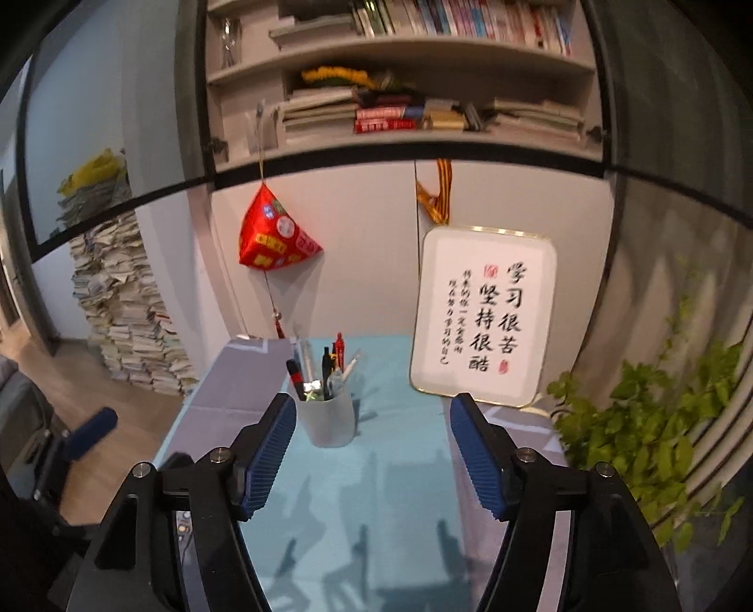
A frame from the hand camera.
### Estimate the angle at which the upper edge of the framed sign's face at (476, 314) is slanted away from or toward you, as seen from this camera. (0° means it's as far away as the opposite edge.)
Toward me by 5 degrees.

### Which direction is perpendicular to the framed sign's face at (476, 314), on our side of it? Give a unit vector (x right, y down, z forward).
x=-0.36, y=0.07, z=-0.93

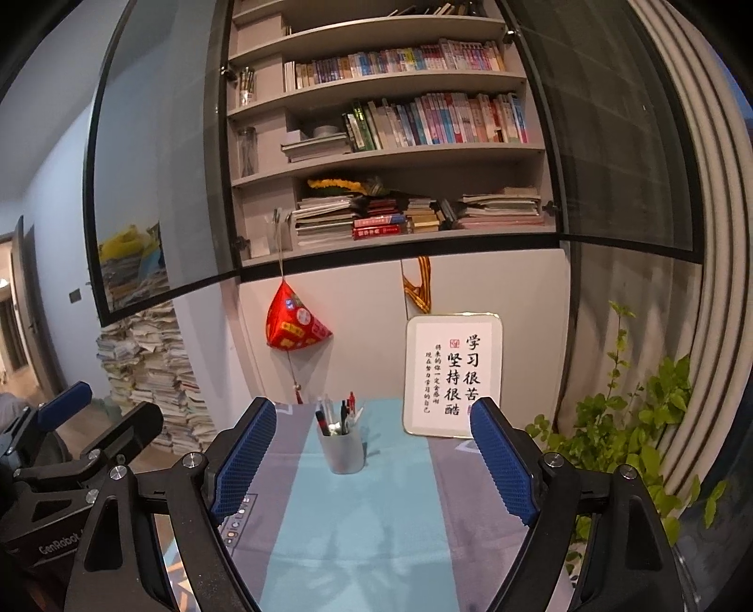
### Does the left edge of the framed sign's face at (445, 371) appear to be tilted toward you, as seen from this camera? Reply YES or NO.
NO

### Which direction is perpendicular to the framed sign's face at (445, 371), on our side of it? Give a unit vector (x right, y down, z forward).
x=-0.37, y=-0.16, z=-0.92

